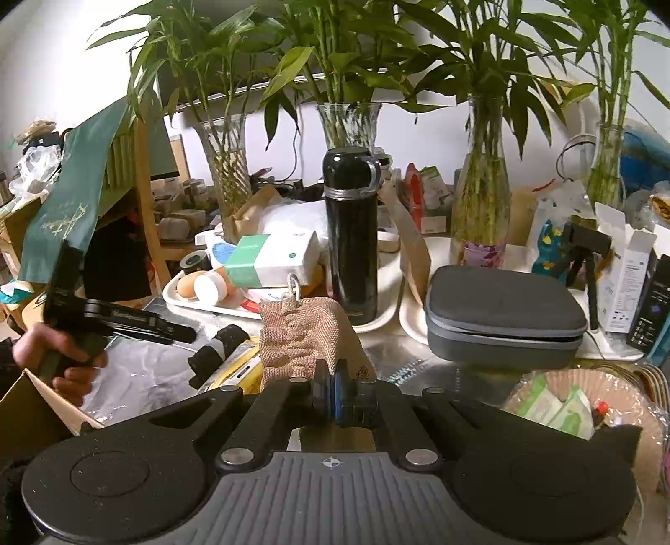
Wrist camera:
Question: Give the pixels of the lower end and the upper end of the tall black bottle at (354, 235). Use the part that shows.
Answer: (356, 325) and (350, 147)

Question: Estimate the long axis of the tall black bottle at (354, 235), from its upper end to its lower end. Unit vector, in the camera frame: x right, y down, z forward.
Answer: (0.06, 0.83, 0.55)

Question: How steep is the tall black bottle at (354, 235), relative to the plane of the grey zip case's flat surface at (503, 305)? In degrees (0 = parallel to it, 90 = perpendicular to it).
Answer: 82°

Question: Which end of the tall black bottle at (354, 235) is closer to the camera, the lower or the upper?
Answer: upper

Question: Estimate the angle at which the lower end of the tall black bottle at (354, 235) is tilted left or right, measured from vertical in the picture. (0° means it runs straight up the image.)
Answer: 2° right

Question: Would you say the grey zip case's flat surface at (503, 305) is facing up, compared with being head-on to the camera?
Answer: yep

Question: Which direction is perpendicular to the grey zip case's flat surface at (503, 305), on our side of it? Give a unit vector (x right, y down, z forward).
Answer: (-0.12, -0.89, -0.44)

